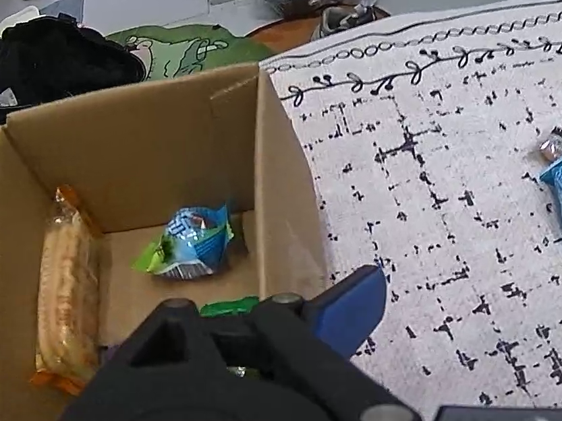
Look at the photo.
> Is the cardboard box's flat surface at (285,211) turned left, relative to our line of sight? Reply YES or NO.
NO
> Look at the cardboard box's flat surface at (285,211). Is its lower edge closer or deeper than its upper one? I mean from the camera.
closer
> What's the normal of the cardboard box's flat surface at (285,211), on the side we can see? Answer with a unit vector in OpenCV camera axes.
[0.93, -0.24, -0.29]
